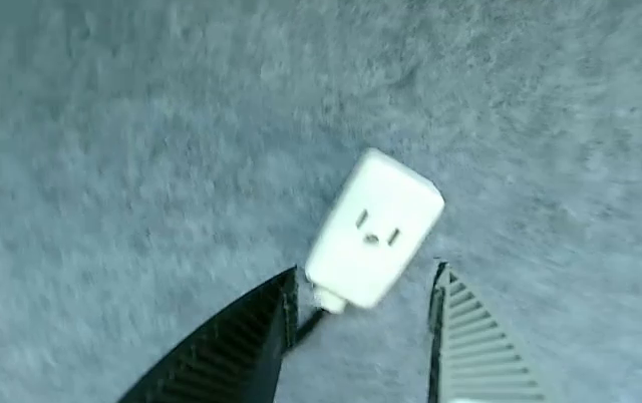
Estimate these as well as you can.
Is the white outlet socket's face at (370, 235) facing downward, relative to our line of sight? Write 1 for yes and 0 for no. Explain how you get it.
Normal (right, down, forward): (-0.09, 0.28, -0.96)
Result: 1
